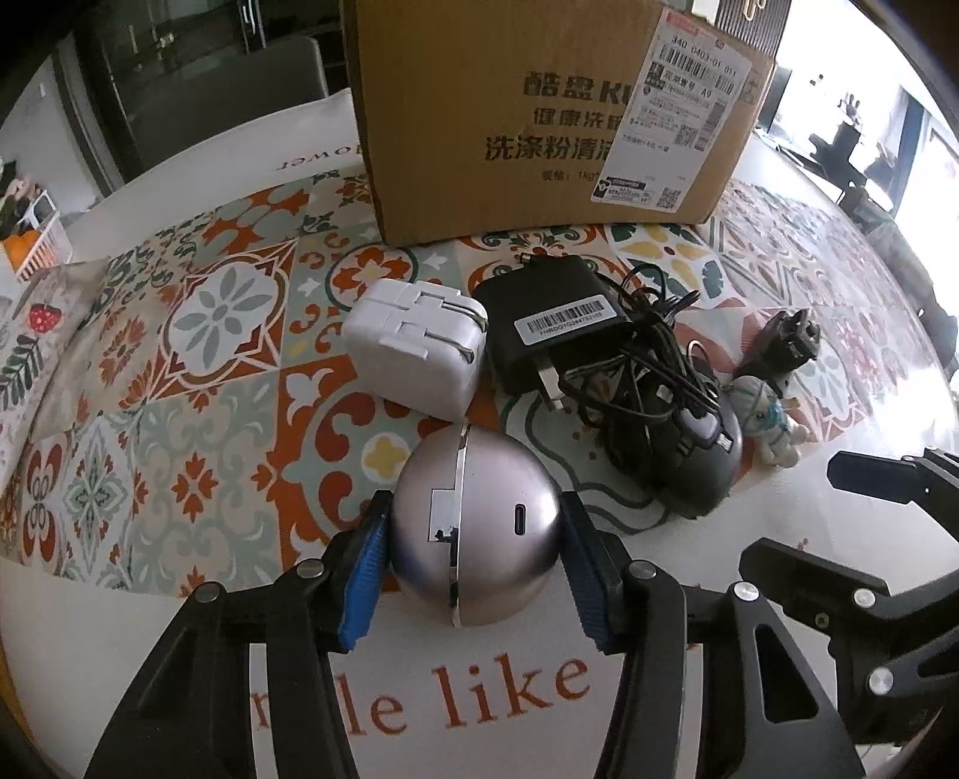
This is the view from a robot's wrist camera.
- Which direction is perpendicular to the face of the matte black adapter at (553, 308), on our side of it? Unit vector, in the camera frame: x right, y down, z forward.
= (-0.13, -0.50, -0.86)
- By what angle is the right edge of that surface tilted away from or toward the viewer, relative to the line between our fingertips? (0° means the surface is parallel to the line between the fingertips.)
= 9° toward.
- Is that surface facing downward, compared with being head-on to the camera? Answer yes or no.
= No.
